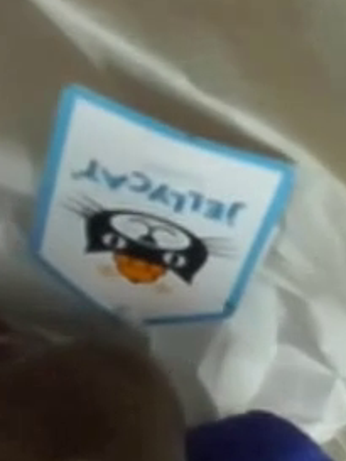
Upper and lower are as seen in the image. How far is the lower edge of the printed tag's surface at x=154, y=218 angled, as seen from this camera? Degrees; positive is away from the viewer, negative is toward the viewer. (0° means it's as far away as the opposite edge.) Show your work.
Normal (right, down, forward): x=-0.22, y=0.75, z=-0.62
Result: 50

